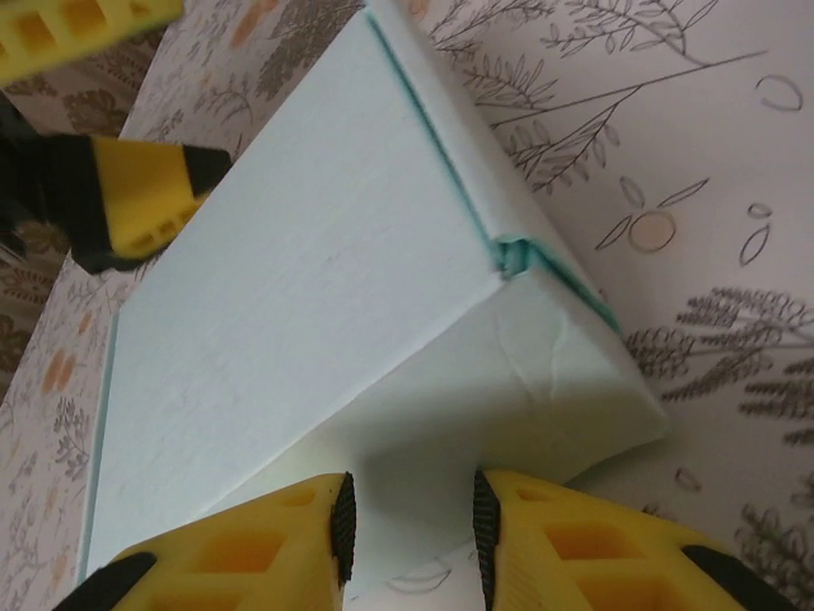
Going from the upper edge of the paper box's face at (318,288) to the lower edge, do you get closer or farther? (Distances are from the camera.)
closer

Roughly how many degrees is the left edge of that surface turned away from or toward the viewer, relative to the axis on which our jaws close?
41° away from the viewer

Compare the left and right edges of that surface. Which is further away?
the left edge

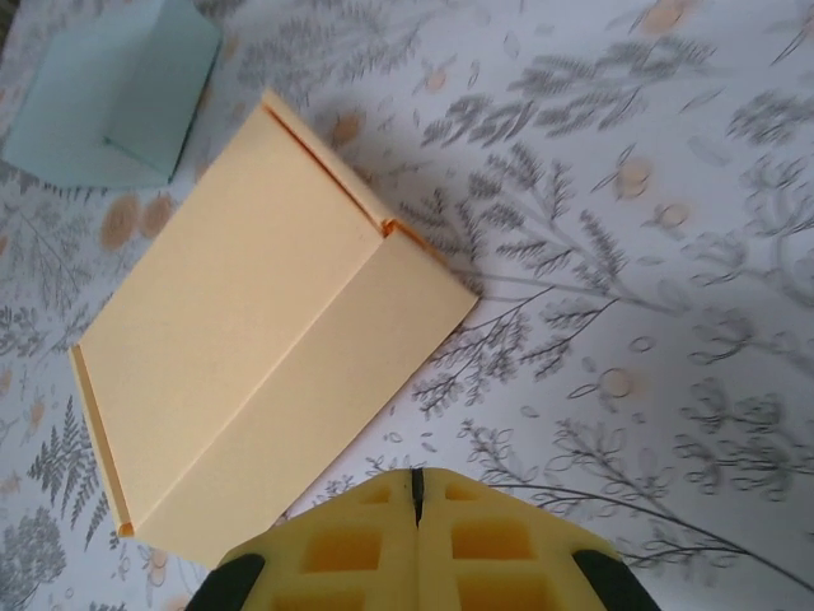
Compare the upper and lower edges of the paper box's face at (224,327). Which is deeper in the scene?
the upper edge

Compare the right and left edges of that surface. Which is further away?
the left edge

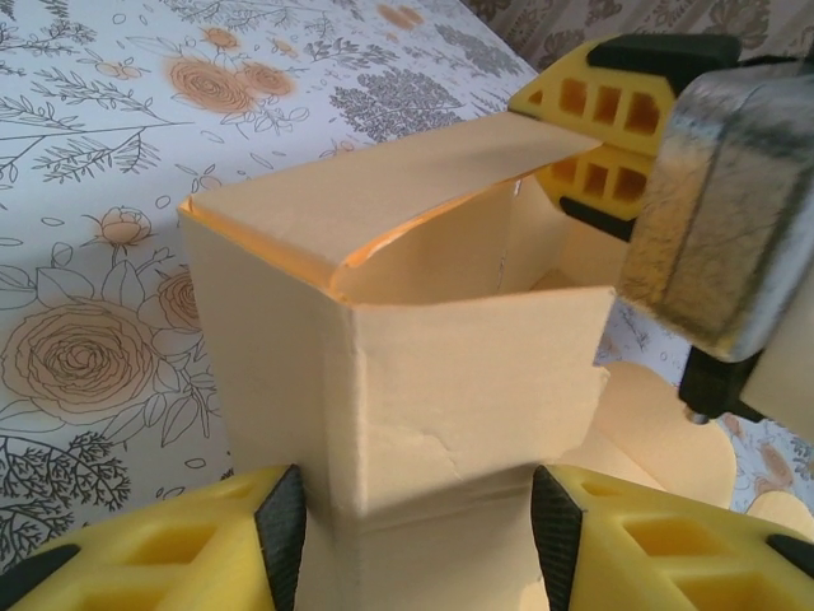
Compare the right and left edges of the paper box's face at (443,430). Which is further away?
the right edge

